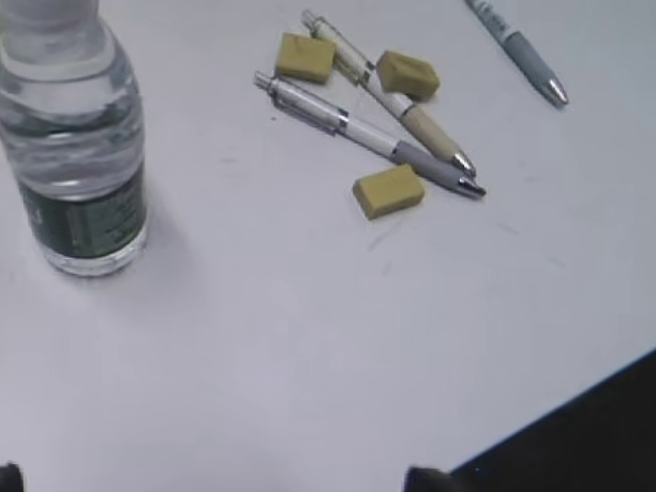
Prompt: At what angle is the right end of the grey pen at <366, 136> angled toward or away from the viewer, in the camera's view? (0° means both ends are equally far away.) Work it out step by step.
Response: Ends: right <485, 194>; left <253, 79>
Axis, left to right (right, down, forward): [0.87, 0.48, -0.08]
Result: Toward by 6°

